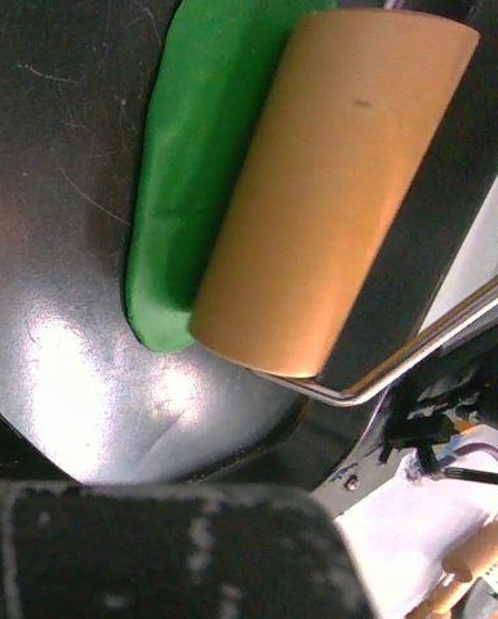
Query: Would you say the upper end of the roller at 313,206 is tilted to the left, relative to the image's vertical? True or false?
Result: False
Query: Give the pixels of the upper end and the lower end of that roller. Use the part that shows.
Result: 390,9 and 251,368
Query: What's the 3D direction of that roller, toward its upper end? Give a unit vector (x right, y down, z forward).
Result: x=0.30, y=-0.92, z=-0.26
